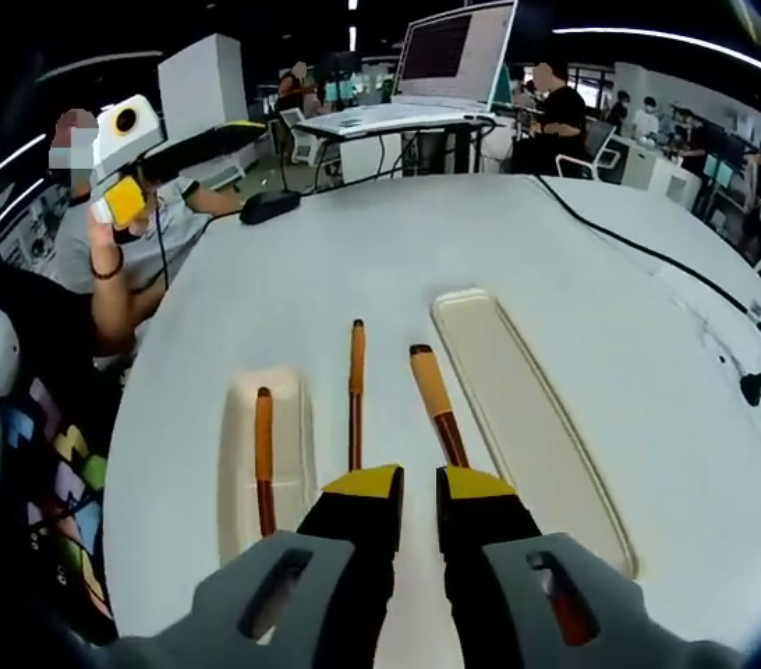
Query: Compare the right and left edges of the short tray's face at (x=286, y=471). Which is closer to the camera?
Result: right
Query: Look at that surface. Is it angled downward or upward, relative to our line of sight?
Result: up
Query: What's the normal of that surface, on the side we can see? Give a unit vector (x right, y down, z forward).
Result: [-0.12, -0.66, -0.74]
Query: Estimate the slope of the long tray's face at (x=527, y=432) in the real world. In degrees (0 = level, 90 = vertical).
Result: 0°
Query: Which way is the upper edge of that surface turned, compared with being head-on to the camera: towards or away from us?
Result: away
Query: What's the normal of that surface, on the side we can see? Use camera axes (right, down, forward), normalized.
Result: [-0.11, -0.67, -0.73]
